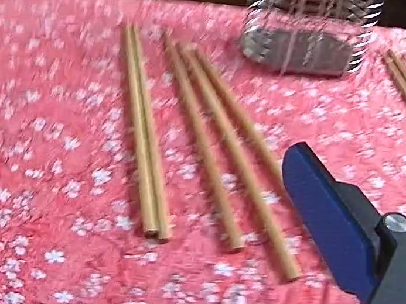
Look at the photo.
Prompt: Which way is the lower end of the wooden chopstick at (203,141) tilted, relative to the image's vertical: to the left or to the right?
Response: To the right.

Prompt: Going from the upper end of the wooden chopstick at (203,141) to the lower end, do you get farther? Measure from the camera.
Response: No.

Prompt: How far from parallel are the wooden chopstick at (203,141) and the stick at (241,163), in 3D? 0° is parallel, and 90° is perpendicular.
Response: 3°.

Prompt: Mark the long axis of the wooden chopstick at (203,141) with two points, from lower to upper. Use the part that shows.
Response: (237,251) and (166,32)

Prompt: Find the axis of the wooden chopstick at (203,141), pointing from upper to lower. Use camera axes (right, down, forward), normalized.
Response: x=0.23, y=0.72, z=-0.66

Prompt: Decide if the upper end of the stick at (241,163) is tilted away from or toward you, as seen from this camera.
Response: Away from me.

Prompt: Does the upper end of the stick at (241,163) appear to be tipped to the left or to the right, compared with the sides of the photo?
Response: To the left.

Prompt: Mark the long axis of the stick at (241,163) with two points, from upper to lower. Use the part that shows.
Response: (184,46) and (294,279)

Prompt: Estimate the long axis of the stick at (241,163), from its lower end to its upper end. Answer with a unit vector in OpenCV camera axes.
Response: x=-0.28, y=-0.72, z=0.64

